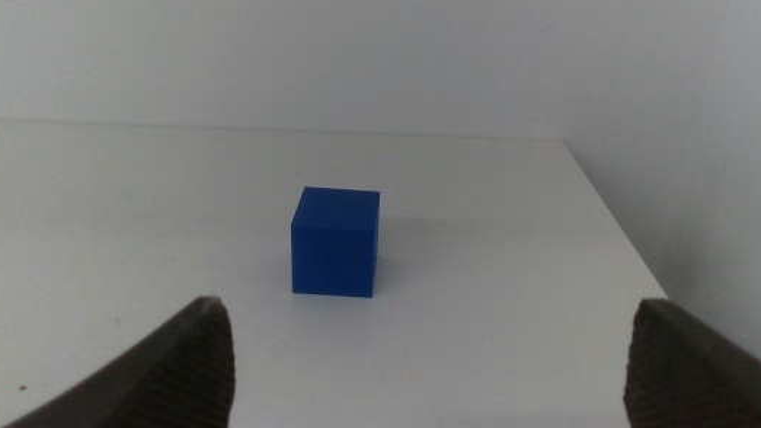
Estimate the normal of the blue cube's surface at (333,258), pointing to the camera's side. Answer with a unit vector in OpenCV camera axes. (-0.06, 0.56, -0.83)
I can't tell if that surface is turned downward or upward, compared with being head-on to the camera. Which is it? downward
